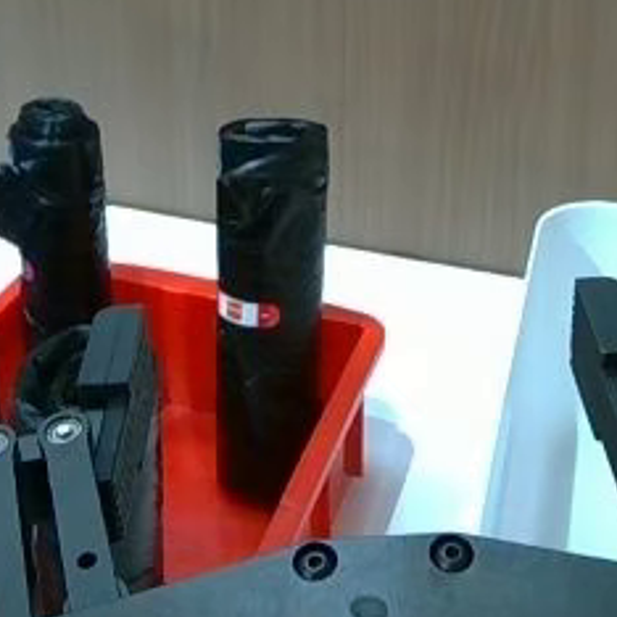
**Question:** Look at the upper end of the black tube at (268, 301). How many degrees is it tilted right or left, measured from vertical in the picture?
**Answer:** 2 degrees right

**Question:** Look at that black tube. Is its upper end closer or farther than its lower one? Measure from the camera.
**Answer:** closer

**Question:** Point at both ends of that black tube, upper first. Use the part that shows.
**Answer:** (273, 119) and (263, 499)

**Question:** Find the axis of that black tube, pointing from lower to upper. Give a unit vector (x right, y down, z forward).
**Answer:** x=0.03, y=-0.89, z=-0.45

